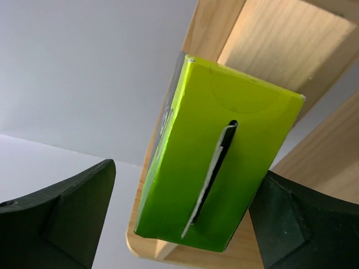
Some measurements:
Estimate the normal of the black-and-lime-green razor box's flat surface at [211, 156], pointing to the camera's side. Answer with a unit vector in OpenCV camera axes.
[0.01, 0.33, -0.94]
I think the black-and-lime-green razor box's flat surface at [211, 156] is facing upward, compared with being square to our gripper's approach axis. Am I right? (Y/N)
Y
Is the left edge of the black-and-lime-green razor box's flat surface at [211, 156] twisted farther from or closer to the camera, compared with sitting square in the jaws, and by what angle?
0°.
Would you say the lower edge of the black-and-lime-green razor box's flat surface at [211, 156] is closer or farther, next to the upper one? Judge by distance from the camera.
Farther.
